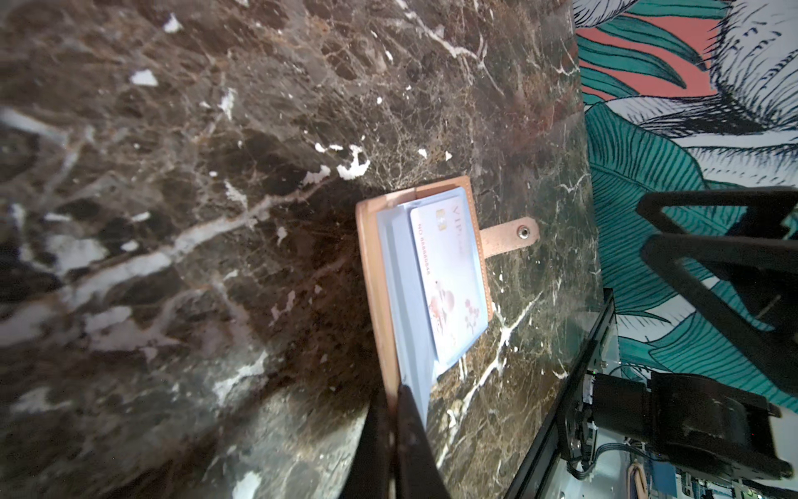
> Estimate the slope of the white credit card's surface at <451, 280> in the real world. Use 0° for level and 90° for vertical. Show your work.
Normal (right, down, forward): x=0.73, y=-0.05, z=-0.68
Up: x=0.71, y=-0.04, z=-0.70
Result: 2°
